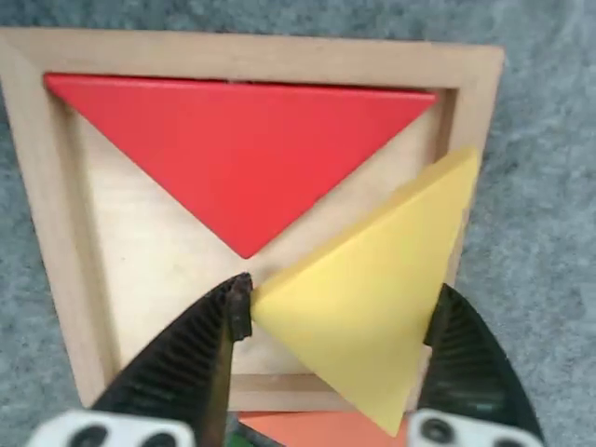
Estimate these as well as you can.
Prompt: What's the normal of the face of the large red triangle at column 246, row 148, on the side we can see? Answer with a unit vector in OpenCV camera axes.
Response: [0.03, 0.42, -0.91]

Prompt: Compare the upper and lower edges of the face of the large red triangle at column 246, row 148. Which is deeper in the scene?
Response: Lower

